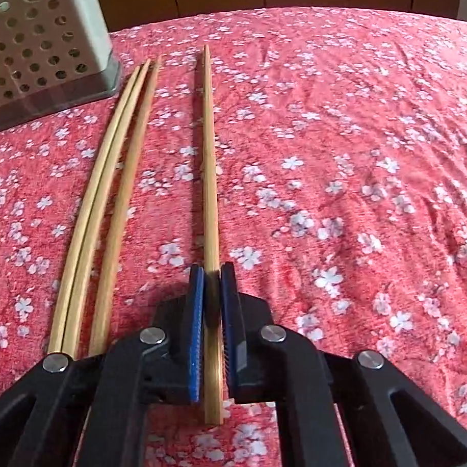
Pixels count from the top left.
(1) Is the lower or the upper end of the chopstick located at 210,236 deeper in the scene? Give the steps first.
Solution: Ends: upper 206,45; lower 215,424
Axis, lower to upper (right, down, forward): (-0.06, -0.86, 0.51)
Result: Upper.
